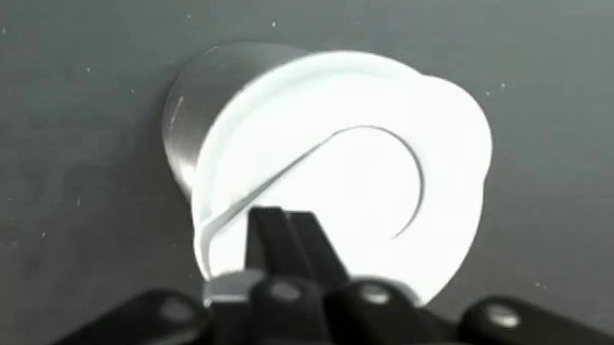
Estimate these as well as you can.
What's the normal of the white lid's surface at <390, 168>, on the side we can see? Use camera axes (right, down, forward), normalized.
(0.26, 0.14, -0.95)
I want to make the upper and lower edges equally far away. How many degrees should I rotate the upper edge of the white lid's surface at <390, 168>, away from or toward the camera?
turn it 9° away from the camera
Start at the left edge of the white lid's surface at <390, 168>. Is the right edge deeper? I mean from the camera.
yes
